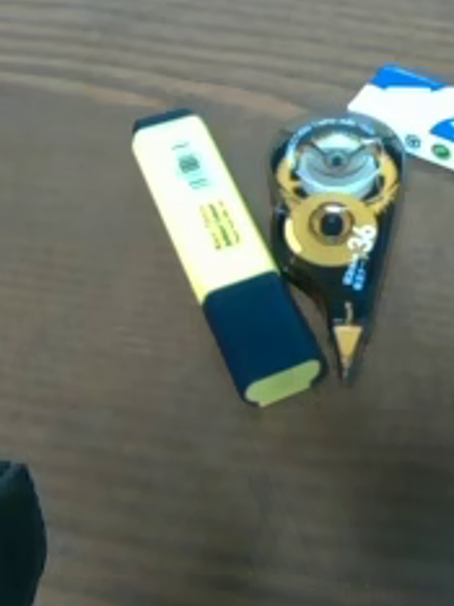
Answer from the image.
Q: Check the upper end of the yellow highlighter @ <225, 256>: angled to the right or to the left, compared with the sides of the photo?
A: to the left
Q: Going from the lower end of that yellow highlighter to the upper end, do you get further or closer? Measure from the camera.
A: further
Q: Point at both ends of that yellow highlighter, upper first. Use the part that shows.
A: <156, 114> and <293, 395>
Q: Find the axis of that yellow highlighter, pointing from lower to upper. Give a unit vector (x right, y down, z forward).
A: [-0.35, -0.75, 0.56]
